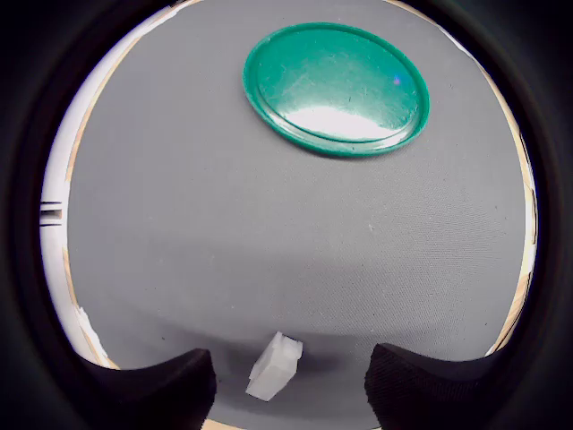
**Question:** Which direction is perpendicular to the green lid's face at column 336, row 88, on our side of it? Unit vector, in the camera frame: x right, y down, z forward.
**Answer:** (-0.08, -0.03, -1.00)

